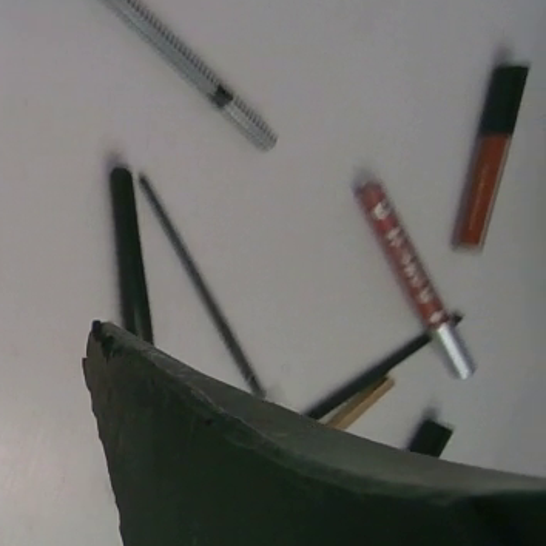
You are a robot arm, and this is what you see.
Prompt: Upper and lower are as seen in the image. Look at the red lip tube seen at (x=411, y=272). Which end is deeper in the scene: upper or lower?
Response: the lower end

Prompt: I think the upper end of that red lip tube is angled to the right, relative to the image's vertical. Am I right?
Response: no

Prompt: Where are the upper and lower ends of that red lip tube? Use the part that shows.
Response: (x=360, y=175) and (x=468, y=378)

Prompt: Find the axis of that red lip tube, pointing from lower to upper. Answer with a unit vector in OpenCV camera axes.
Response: x=-0.40, y=-0.77, z=-0.50

